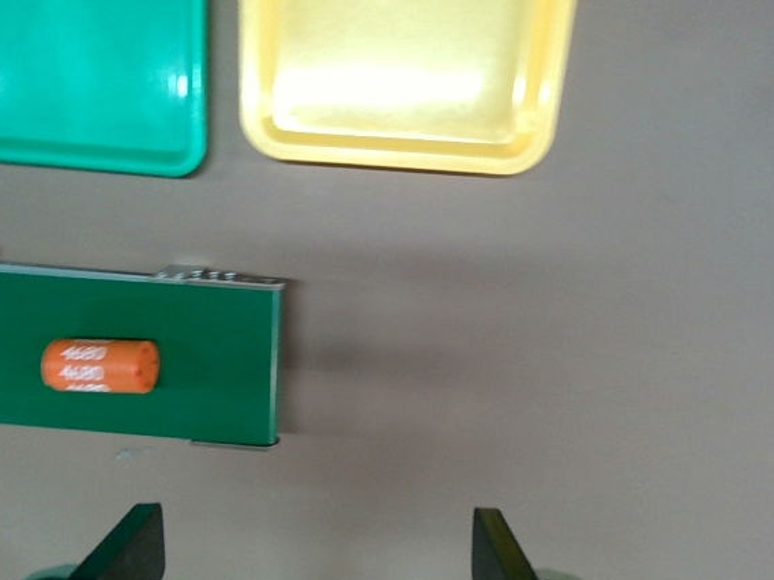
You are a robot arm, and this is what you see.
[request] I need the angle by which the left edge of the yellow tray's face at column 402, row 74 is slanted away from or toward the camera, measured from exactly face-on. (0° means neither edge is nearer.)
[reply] 2° toward
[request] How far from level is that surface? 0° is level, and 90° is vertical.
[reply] 1°
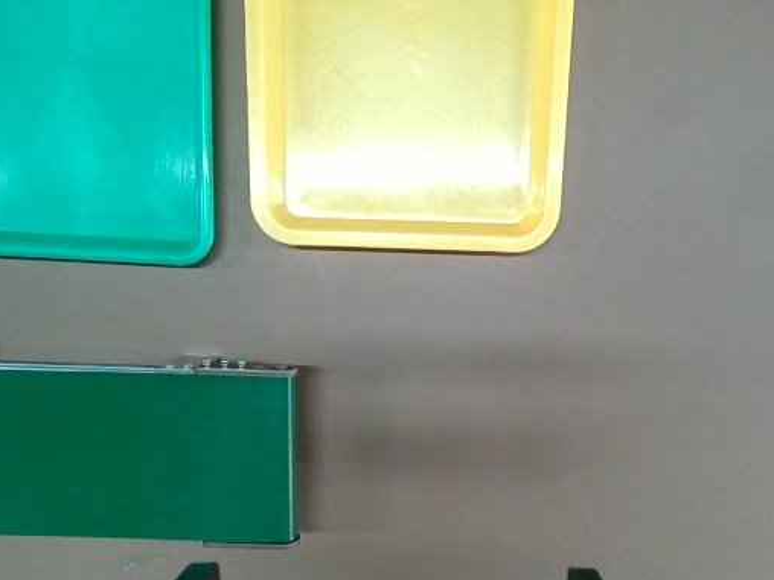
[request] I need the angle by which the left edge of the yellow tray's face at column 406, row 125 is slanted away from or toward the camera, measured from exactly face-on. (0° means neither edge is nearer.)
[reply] 2° away
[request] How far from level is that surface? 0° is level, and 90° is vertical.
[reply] 0°
